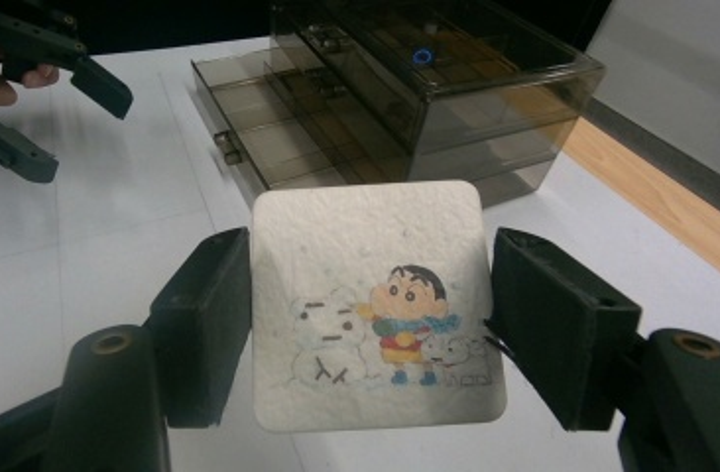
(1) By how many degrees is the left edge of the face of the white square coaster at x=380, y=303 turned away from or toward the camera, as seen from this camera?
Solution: 6° toward the camera
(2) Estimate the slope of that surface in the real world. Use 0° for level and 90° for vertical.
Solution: 29°
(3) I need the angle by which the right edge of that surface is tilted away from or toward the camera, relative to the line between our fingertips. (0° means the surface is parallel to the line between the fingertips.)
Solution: 1° toward the camera
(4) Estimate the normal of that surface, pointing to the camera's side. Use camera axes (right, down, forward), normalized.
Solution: (0.06, -0.22, -0.97)
